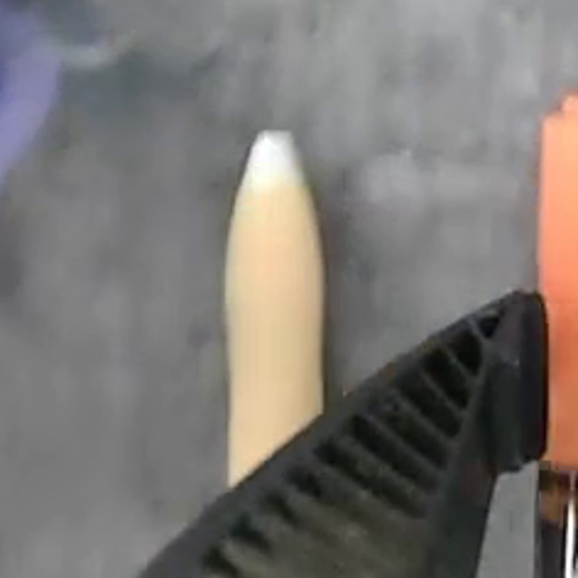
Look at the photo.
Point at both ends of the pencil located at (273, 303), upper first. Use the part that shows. (275, 130) and (272, 482)
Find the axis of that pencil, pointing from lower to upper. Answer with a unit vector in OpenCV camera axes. x=-0.01, y=-0.99, z=-0.14
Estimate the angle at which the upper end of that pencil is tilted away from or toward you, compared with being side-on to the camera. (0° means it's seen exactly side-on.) 9 deg toward
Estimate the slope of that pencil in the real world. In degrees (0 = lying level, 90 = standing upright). 1 deg
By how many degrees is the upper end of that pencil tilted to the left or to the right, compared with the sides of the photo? 0 deg
